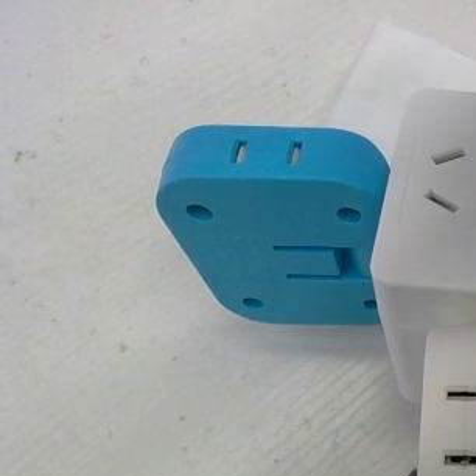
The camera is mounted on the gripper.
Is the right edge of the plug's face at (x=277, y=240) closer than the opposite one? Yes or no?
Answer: Yes
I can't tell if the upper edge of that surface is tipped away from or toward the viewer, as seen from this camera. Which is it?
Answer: Toward
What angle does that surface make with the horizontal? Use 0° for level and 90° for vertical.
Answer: 76 deg
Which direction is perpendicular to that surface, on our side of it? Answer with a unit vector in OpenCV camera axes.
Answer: [-0.18, 0.79, -0.59]
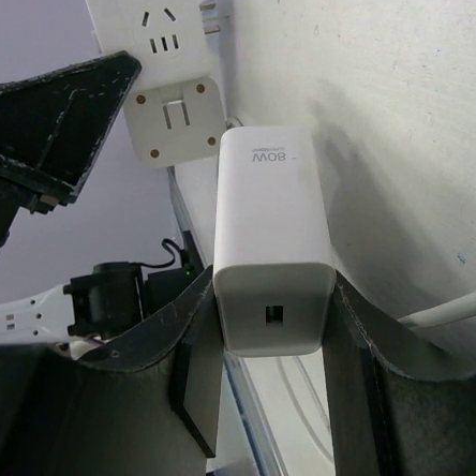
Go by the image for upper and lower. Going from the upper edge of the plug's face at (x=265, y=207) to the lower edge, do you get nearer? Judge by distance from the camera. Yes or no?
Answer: Yes
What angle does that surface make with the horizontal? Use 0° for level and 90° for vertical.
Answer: 82 deg
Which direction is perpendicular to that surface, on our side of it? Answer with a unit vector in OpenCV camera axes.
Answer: [-0.05, -0.59, -0.81]
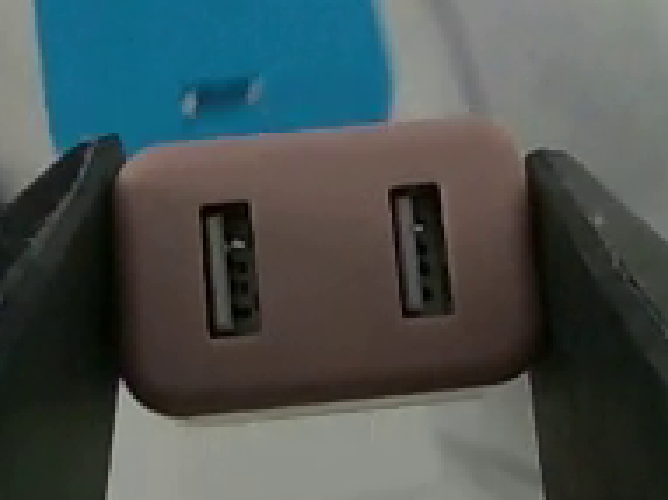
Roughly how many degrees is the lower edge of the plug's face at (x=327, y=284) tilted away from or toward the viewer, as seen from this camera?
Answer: 3 deg toward
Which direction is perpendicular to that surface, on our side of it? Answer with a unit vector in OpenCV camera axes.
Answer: [0.02, -0.08, -1.00]
